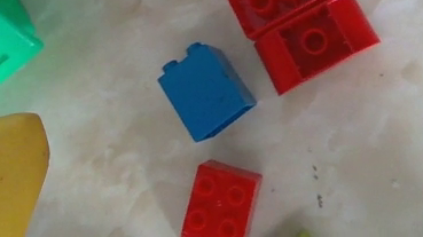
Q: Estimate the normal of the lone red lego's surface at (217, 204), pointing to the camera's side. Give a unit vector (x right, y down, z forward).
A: (-0.25, -0.03, -0.97)
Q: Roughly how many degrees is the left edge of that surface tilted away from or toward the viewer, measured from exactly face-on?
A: 13 deg away from the viewer
